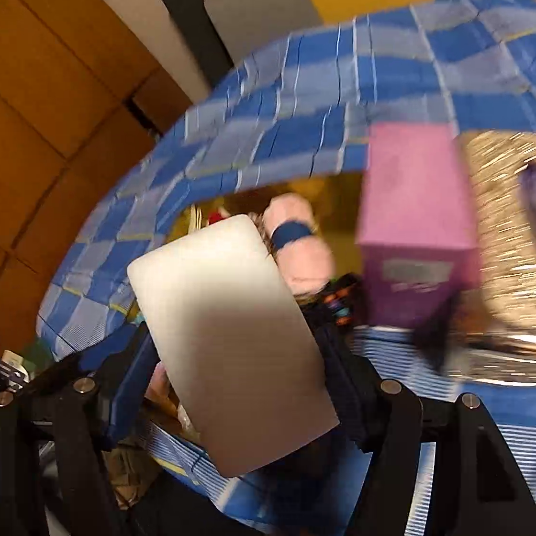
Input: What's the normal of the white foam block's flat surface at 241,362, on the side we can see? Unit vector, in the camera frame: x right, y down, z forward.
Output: (0.17, -0.27, -0.95)
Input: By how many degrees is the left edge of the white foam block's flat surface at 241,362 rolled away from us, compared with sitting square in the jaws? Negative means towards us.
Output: -4
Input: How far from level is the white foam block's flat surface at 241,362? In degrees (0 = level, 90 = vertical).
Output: 43 degrees
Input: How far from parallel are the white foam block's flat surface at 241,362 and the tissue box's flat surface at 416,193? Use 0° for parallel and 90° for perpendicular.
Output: 35 degrees
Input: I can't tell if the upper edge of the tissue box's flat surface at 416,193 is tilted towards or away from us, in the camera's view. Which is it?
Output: away from us
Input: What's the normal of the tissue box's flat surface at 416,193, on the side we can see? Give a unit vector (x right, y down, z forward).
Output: (-0.35, -0.50, -0.79)
